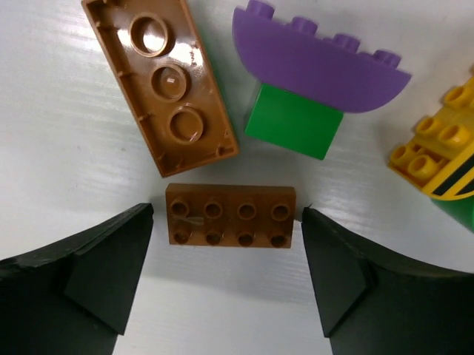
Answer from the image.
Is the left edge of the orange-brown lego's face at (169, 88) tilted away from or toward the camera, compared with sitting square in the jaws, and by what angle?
4 degrees away from the camera.
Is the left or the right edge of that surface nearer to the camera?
The right edge.
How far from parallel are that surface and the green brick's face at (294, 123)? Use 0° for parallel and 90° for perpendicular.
4 degrees.
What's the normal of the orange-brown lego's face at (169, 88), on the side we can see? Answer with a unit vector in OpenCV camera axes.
[-0.09, 0.38, -0.92]
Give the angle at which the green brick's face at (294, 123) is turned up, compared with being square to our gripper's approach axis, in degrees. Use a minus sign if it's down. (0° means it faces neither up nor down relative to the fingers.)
30
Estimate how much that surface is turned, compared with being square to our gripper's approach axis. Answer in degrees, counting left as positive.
1
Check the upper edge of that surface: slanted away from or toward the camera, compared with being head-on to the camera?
Toward the camera.
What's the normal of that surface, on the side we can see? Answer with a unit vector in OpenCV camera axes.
[-0.02, 0.35, -0.94]
